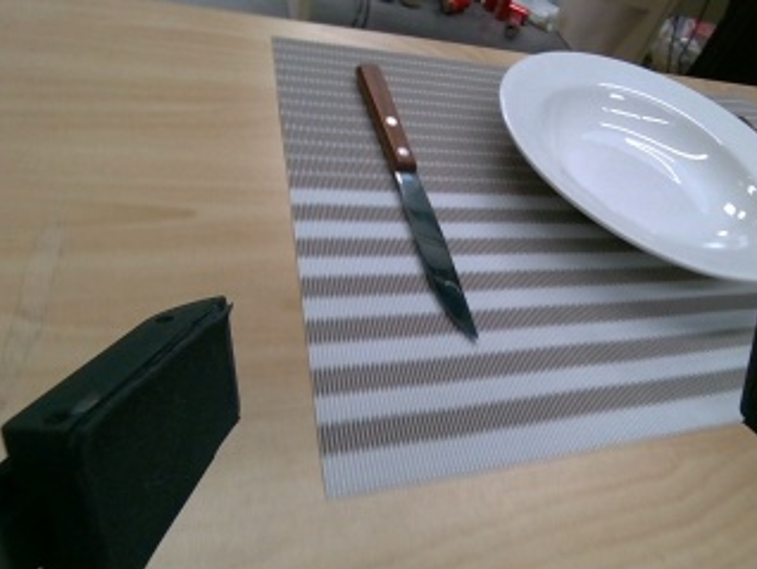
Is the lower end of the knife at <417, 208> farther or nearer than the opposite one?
nearer
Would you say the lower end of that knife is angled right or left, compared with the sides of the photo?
right
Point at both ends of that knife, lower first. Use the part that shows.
<468, 341> and <363, 64>
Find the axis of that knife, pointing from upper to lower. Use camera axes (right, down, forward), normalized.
x=0.24, y=0.81, z=-0.54
